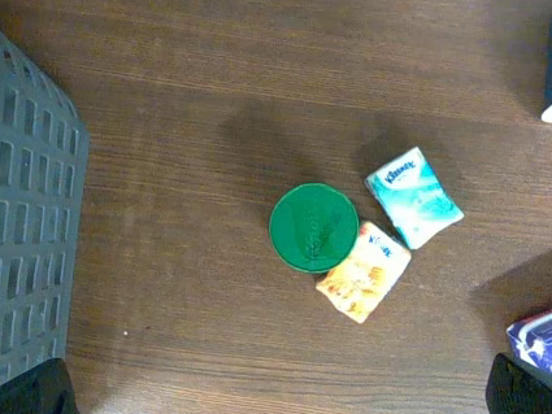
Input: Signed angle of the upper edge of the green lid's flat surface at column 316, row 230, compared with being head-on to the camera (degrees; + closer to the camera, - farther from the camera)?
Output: 0
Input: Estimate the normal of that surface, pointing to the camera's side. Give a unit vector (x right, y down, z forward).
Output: [-0.04, -0.06, -1.00]
